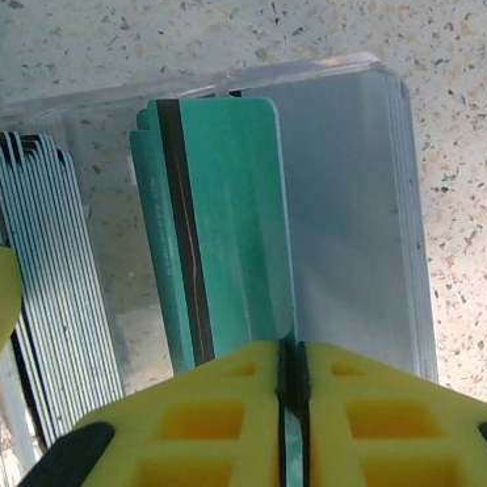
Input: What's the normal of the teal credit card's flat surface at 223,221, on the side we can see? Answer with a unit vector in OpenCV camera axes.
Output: [-0.61, 0.27, -0.74]
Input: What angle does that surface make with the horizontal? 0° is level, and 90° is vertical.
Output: 47 degrees
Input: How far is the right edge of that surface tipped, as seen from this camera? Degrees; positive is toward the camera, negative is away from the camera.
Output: 41
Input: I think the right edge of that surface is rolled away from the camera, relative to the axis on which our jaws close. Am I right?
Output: no
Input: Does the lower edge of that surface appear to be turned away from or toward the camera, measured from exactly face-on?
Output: away from the camera
